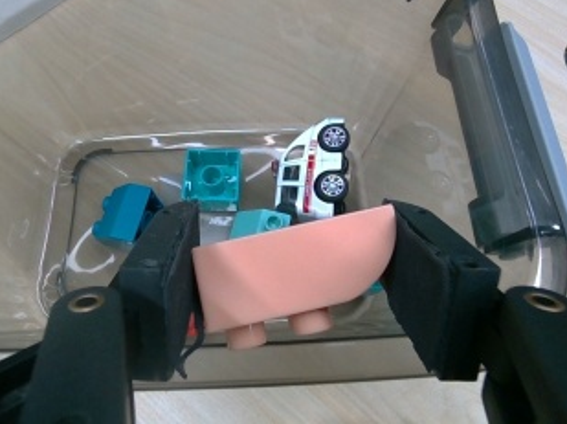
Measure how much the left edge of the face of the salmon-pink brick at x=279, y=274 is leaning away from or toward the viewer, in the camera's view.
10 degrees toward
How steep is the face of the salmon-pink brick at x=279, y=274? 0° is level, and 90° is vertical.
21 degrees
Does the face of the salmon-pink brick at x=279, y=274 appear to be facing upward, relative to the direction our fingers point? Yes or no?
yes
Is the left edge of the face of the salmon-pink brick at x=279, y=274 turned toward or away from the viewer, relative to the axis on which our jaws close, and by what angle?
6 degrees toward
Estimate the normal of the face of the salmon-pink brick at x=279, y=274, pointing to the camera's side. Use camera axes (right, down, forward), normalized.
(0.18, 0.02, -0.98)
